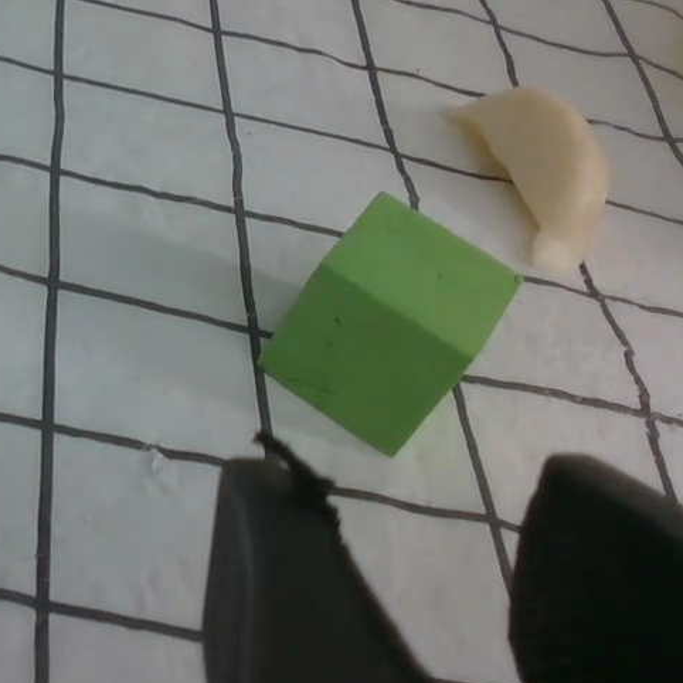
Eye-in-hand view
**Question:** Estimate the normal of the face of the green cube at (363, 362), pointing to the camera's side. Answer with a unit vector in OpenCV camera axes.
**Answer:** x=-0.38, y=0.50, z=-0.78

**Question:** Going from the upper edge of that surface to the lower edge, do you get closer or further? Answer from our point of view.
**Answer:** further

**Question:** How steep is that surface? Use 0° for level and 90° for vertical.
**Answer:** 89 degrees

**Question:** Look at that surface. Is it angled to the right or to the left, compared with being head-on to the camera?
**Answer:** left

